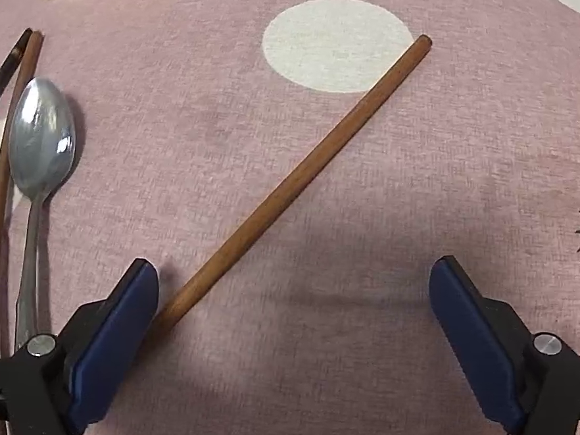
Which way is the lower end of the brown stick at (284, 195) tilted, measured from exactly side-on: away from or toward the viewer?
toward

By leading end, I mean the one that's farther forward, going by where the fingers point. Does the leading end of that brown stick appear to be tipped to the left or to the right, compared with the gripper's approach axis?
right

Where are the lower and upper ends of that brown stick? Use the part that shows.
(136, 349) and (429, 38)

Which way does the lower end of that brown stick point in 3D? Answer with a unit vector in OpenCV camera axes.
[-0.65, 0.71, -0.28]

